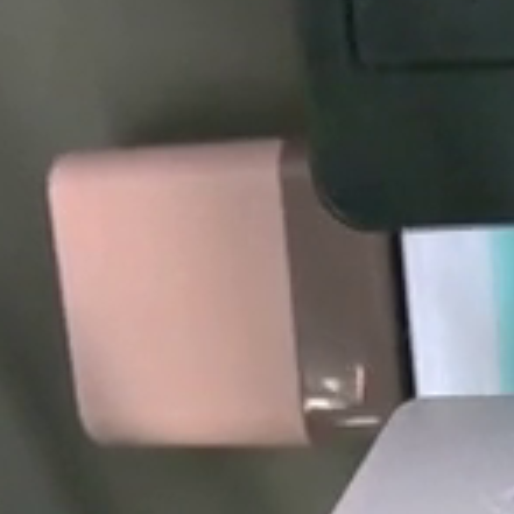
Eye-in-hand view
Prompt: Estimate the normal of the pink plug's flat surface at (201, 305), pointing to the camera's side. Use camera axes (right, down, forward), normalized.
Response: (-0.28, 0.09, -0.96)

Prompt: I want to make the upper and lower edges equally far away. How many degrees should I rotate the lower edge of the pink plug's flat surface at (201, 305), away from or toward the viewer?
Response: turn it toward the viewer by 8°

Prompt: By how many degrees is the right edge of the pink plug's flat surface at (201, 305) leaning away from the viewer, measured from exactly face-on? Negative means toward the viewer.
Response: -19

